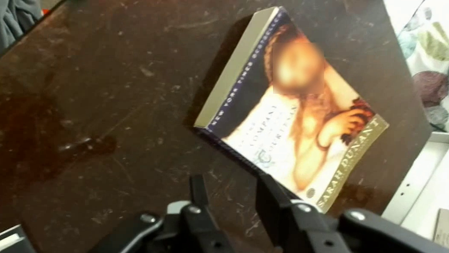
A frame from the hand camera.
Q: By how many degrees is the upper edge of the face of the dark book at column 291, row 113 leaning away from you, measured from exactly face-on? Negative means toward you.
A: -5
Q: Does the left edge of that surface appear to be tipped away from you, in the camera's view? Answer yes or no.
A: no
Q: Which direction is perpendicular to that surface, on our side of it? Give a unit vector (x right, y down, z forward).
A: (0.61, 0.08, -0.79)
